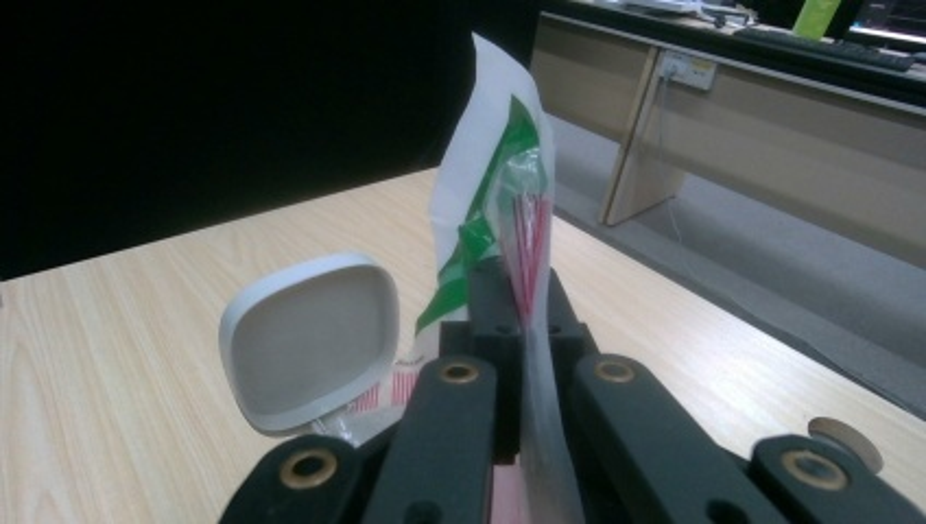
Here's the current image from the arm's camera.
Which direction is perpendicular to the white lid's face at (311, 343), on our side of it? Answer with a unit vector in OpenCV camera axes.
[0.67, 0.48, -0.56]

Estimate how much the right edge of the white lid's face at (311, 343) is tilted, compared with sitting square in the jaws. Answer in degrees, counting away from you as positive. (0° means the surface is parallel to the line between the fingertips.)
42

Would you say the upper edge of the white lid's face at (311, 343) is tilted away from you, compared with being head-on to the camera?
no

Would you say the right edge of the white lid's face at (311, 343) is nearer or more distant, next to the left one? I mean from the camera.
more distant

